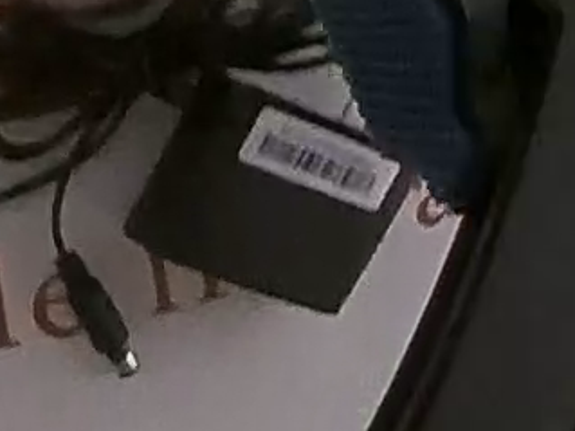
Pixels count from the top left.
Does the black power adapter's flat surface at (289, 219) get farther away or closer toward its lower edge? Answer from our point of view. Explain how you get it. Normal (right, down, forward): (0.40, 0.30, -0.87)
Result: Farther away
